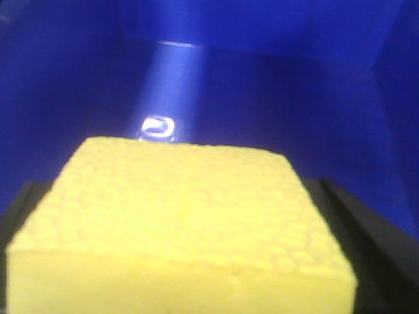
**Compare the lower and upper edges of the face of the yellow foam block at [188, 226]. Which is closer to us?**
lower

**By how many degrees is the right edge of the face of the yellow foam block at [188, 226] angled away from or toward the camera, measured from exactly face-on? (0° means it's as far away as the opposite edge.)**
away by 9°

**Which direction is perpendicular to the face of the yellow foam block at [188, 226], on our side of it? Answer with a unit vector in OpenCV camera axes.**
x=0.11, y=-0.88, z=-0.47

